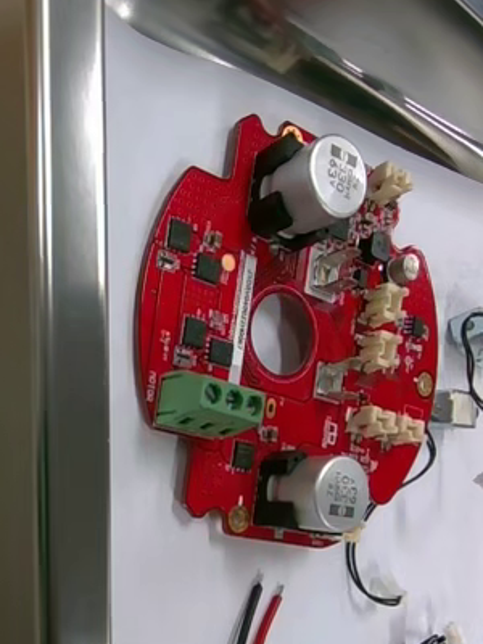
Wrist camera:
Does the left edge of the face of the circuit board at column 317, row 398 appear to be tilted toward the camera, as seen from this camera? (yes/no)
Yes.

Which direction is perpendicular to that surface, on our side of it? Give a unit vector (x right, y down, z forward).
(0.64, -0.16, -0.75)

